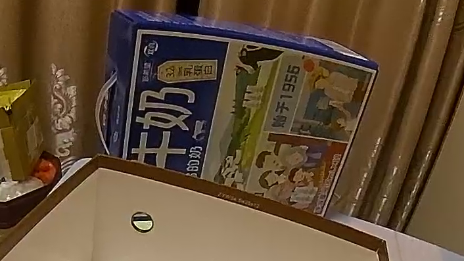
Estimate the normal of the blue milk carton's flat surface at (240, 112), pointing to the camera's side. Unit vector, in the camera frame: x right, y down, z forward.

[0.38, 0.39, -0.84]

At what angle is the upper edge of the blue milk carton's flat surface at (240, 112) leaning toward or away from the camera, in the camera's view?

toward by 23 degrees

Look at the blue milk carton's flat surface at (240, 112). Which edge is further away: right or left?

right

